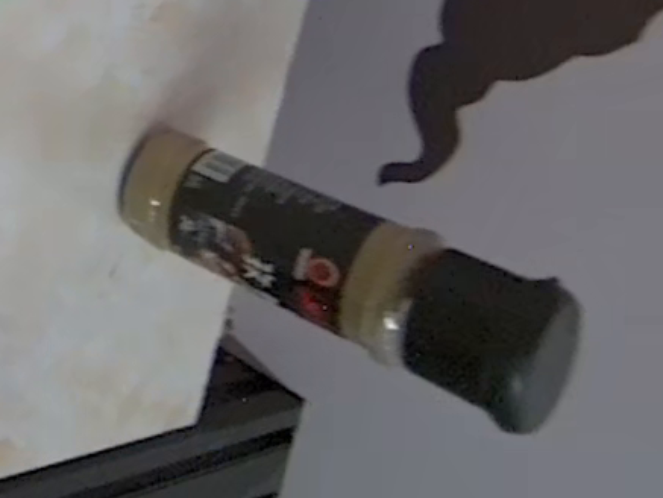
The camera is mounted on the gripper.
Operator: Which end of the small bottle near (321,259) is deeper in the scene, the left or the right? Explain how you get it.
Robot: Ends: right (566,382); left (129,161)
Axis, left to right (right, down, forward): x=0.87, y=0.40, z=-0.30
Result: Left.
